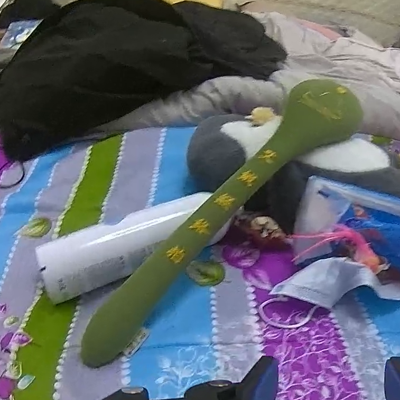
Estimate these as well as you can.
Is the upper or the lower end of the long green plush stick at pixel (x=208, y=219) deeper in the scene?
upper
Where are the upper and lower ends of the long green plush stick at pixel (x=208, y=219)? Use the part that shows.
(x=346, y=87) and (x=86, y=365)
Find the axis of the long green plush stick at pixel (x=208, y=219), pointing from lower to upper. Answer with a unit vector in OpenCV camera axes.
x=0.64, y=-0.63, z=0.44
